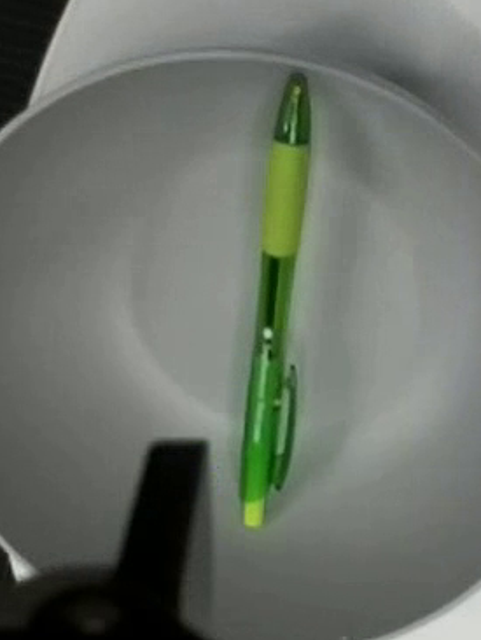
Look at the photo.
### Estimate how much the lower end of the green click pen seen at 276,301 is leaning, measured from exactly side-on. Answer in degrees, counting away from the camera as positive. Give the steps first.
Ends: lower 259,528; upper 294,72
Axis, upper to lower (right, down, forward): (-0.06, 0.90, 0.43)
Result: 26

